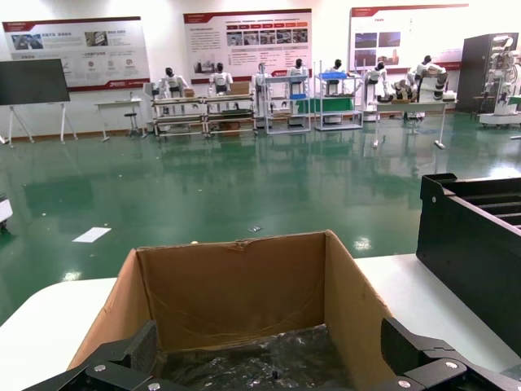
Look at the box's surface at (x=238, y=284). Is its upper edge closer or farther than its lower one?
closer
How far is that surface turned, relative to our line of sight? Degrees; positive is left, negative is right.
-2
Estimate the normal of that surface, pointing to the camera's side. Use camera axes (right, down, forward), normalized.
(0.09, 0.30, -0.95)
